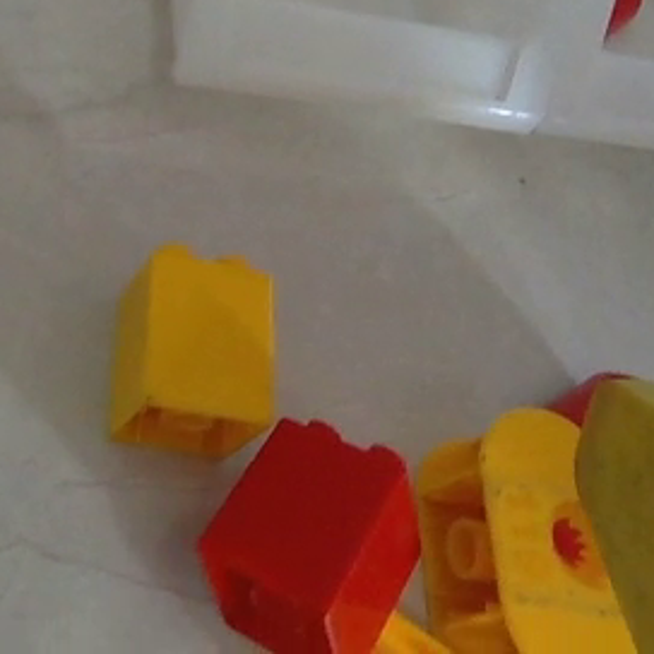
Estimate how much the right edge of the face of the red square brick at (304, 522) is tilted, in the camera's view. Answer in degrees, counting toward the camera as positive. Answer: 3
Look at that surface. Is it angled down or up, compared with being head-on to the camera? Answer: up
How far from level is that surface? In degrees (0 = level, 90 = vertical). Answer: 34°
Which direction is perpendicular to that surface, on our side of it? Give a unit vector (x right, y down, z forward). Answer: [-0.04, -0.67, -0.74]
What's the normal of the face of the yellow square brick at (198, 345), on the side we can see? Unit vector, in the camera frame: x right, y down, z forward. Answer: [0.44, -0.36, -0.82]
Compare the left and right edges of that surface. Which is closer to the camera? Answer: the left edge
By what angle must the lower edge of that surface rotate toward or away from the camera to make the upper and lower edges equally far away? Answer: turn it 21° away from the camera
